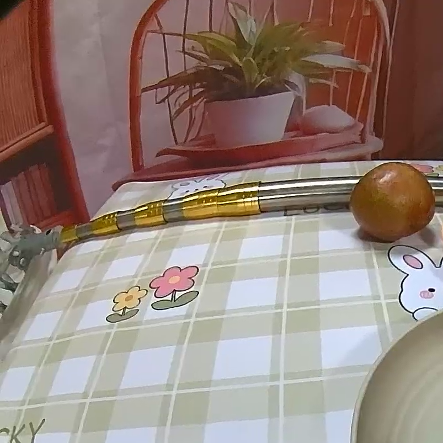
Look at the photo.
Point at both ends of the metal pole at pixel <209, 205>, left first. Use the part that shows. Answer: <59, 238> and <364, 191>
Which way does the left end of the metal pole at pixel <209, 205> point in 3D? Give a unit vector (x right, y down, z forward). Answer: (-0.95, 0.08, 0.32)
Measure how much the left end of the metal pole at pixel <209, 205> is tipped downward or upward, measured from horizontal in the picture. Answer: down by 9 degrees
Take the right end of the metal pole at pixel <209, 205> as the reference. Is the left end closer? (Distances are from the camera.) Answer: no
